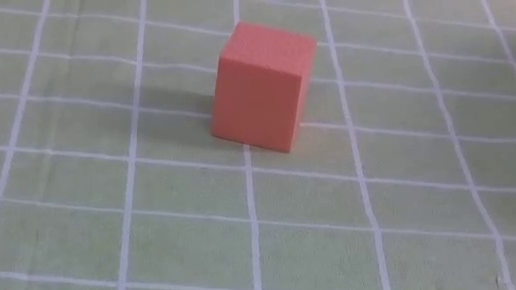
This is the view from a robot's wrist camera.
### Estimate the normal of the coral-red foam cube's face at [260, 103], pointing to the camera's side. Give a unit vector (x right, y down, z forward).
x=-0.18, y=0.50, z=-0.85

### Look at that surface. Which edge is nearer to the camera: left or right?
Right

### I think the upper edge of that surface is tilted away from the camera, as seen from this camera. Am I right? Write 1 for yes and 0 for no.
0

